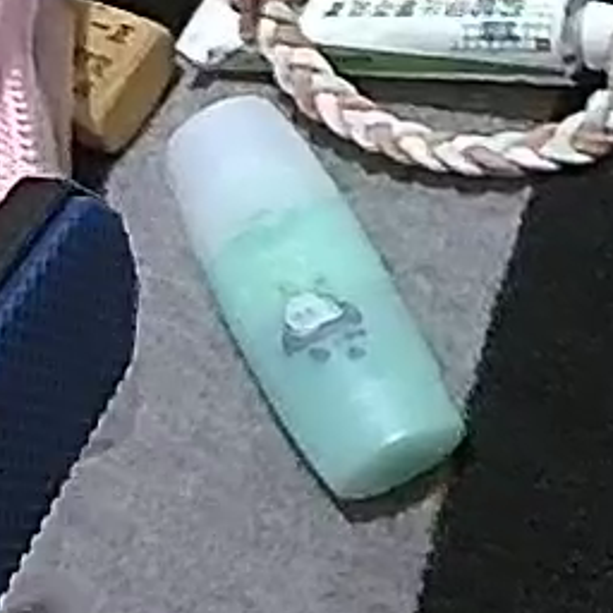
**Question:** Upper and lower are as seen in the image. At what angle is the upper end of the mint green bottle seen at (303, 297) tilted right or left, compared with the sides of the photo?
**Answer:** 29° left

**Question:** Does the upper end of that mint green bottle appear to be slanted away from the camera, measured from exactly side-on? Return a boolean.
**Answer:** true

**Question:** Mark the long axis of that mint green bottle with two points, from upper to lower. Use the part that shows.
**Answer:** (204, 106) and (410, 482)

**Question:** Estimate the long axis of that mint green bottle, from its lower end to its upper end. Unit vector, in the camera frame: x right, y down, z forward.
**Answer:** (-0.38, -0.72, 0.57)

